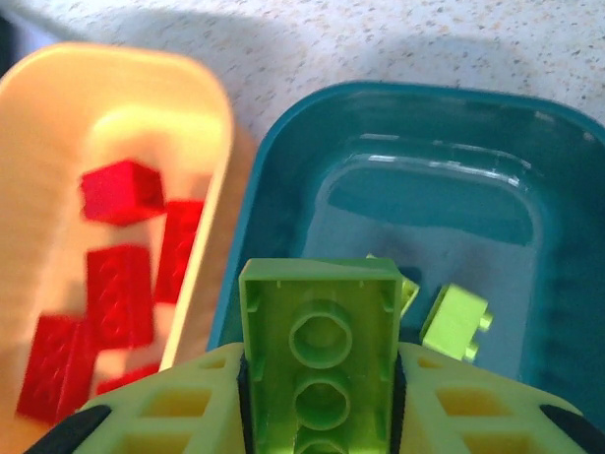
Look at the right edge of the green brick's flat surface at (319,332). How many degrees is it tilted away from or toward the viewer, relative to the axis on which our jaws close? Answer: 0°
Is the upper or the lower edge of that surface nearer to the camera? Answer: upper
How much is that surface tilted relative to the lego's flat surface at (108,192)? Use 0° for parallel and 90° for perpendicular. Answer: 23°
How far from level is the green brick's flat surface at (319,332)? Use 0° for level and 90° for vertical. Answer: 24°
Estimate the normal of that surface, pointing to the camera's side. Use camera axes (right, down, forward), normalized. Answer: x=-0.04, y=0.20, z=-0.98
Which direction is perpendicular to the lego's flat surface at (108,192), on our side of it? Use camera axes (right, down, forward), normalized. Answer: x=-0.27, y=-0.12, z=-0.96
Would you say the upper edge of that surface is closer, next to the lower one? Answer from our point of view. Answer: no
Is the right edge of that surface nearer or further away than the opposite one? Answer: nearer
